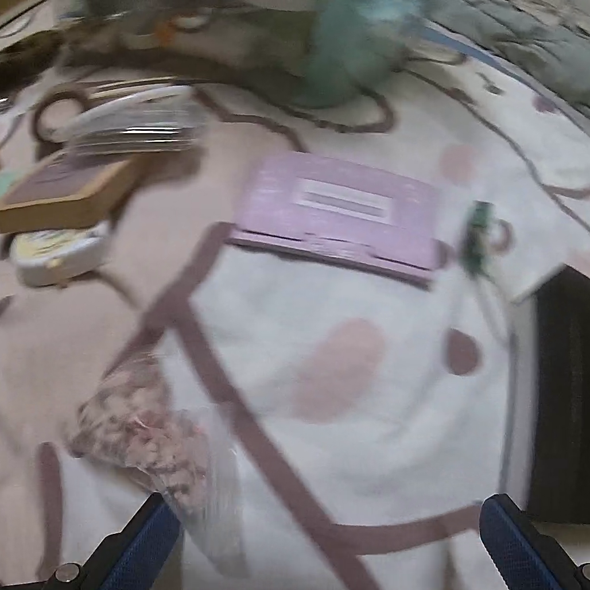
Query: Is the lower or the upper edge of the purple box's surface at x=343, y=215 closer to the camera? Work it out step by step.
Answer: Normal (right, down, forward): [0.07, -0.44, -0.89]
Result: the lower edge
